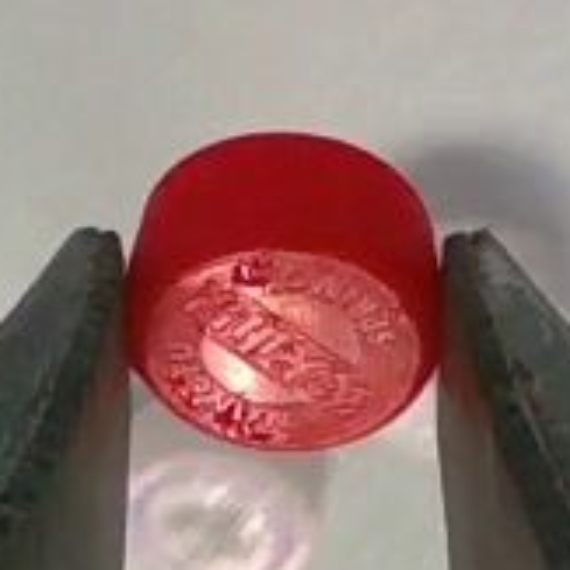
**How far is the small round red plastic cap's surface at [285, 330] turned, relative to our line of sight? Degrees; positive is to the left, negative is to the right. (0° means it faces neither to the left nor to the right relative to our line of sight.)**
-1

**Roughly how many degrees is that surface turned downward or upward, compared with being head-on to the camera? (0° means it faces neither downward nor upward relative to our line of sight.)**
down by 38 degrees

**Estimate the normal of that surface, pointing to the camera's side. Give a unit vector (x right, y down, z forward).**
x=0.01, y=0.59, z=-0.81

